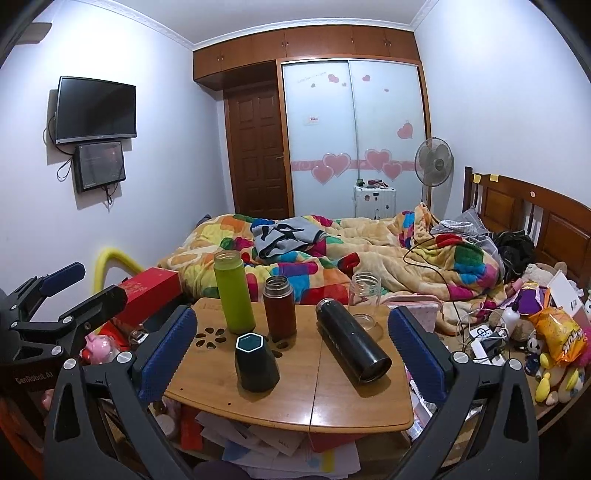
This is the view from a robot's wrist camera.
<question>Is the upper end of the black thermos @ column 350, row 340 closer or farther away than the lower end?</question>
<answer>Farther away</answer>
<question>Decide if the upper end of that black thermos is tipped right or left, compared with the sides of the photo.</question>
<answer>Left</answer>
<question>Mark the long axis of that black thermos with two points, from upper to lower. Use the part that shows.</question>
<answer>column 319, row 302 and column 381, row 377</answer>
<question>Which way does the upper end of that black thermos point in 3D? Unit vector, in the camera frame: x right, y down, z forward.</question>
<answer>x=-0.31, y=-0.27, z=0.91</answer>
